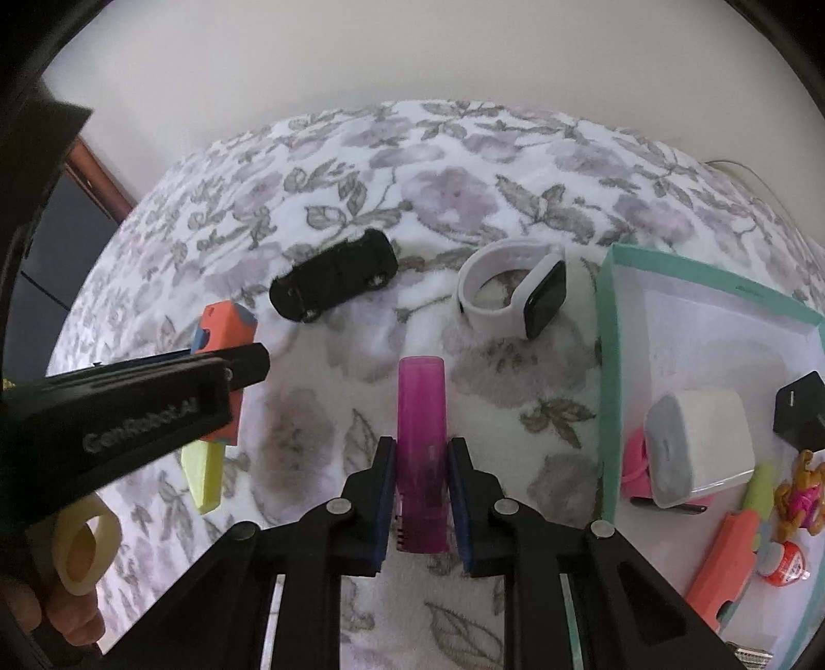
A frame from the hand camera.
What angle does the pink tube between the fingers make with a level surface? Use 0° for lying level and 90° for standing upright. 2°
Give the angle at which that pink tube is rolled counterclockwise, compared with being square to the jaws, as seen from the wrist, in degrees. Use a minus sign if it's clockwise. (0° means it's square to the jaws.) 0
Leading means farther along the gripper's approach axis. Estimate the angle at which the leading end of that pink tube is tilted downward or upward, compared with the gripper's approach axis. 55° upward
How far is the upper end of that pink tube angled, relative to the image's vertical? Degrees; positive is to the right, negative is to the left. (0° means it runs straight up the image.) 0
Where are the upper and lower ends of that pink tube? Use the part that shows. (422, 356) and (422, 554)
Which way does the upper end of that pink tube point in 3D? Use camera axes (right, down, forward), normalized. (0.01, -0.90, 0.43)
